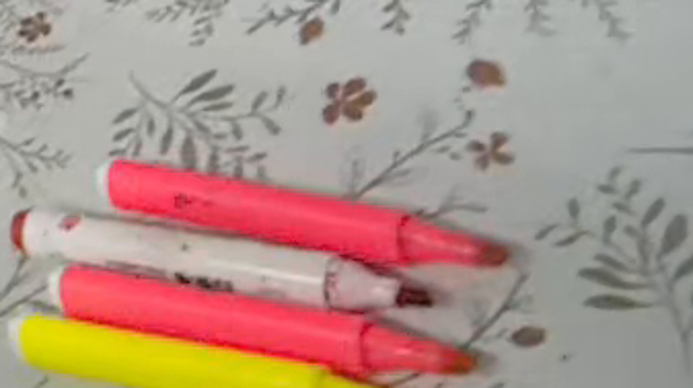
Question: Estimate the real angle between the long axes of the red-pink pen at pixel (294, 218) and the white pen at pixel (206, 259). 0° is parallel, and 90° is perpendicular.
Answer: 4 degrees

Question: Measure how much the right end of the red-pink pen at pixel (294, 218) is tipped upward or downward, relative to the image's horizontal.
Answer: 11 degrees down

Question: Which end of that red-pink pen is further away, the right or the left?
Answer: left

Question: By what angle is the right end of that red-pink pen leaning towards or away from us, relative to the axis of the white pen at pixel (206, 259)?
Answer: 3 degrees towards

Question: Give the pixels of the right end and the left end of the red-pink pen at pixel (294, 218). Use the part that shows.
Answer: (508, 261) and (104, 181)

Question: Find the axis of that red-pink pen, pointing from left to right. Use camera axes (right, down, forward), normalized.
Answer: [0.91, 0.12, -0.41]

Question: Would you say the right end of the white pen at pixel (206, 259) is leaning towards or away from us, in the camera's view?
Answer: towards

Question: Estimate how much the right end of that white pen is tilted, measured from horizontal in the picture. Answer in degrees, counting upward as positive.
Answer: -10

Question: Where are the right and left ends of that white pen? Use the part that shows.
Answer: (424, 297) and (11, 225)

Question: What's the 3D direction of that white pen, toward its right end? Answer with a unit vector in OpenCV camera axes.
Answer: [0.93, 0.08, -0.36]

